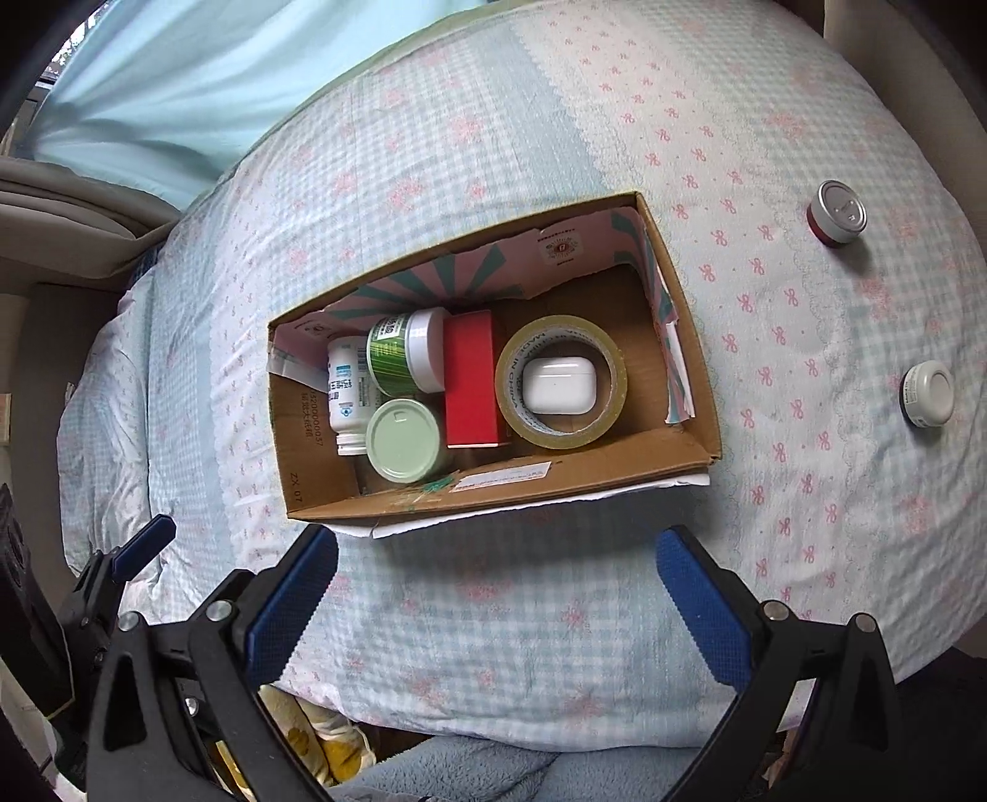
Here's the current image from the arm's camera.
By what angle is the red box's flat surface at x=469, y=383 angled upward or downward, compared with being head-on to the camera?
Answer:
upward by 7°
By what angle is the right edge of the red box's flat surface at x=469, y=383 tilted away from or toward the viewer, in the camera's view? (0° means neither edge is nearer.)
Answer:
toward the viewer by 21°
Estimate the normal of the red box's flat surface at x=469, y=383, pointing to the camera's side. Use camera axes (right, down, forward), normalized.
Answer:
[-0.30, -0.07, -0.95]
